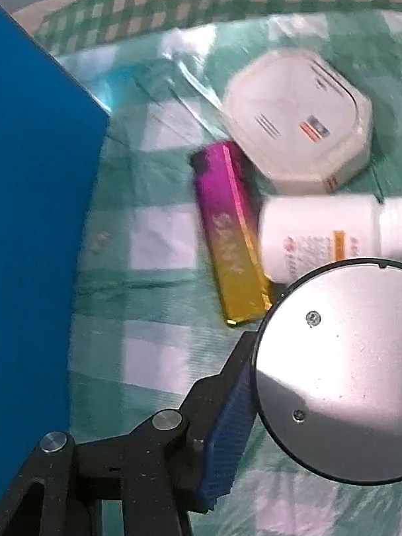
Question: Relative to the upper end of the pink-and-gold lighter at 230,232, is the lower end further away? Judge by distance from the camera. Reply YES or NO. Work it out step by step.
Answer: Ends: lower 252,320; upper 212,143
Axis, upper to lower (right, down, forward): [0.21, 0.94, -0.27]
Result: NO

